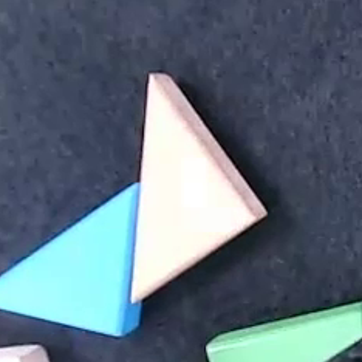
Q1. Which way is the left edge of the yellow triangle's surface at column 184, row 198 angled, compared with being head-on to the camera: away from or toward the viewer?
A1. Away.

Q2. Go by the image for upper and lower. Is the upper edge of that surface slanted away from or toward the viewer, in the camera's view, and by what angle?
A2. Toward by 10 degrees.

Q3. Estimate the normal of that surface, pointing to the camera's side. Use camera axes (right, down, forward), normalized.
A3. (-0.41, 0.14, -0.90)

